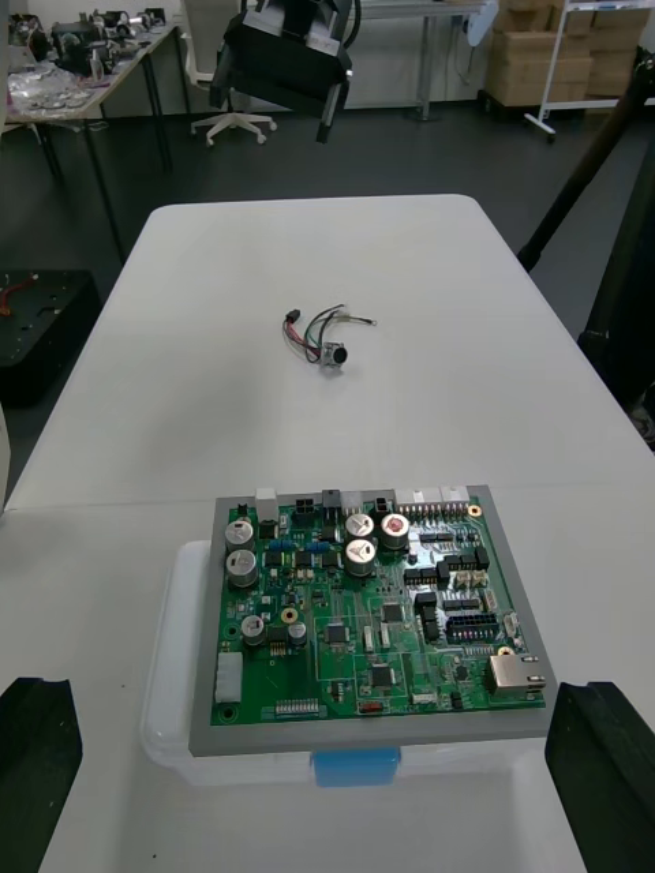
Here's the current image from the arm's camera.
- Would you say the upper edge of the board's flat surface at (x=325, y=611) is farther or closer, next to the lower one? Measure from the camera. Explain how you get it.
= Normal (right, down, forward): (-0.02, -0.71, -0.71)
Result: farther
